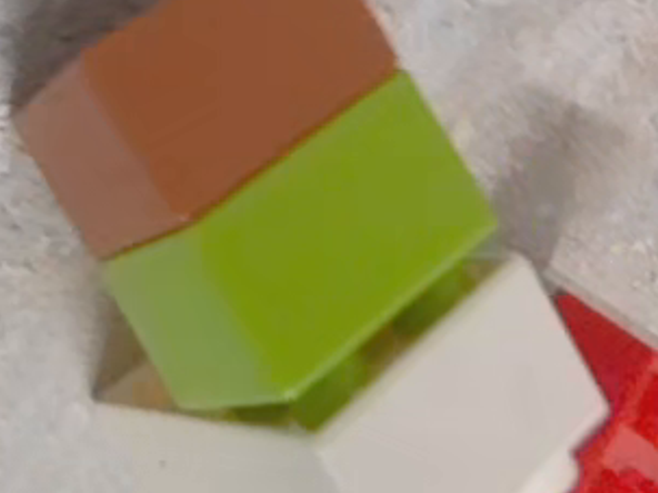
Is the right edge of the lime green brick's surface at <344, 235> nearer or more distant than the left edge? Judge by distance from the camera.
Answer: More distant.
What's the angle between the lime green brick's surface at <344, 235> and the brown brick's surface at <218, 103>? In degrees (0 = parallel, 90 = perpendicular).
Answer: 7°.
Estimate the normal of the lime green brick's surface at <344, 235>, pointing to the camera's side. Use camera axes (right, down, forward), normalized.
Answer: (0.37, -0.01, -0.93)
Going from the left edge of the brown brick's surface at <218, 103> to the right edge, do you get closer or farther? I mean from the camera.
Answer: Farther.
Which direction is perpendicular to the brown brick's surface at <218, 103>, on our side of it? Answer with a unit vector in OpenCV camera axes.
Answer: (0.29, -0.11, -0.95)
